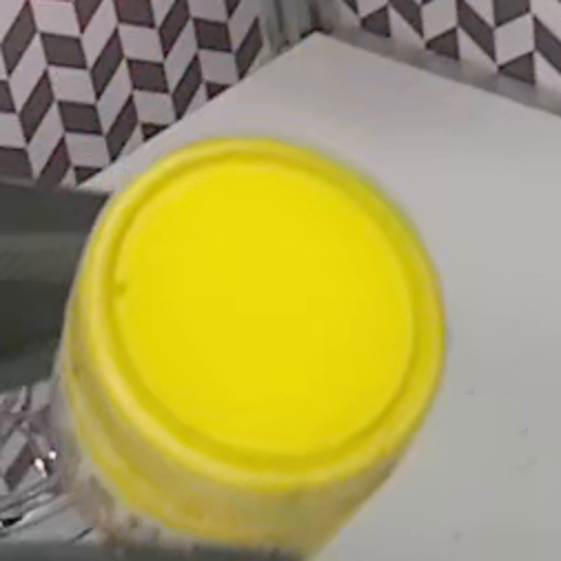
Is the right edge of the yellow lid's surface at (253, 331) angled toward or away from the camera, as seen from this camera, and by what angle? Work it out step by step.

Normal (right, down, forward): [0.24, -0.29, -0.93]
Result: away from the camera by 13 degrees

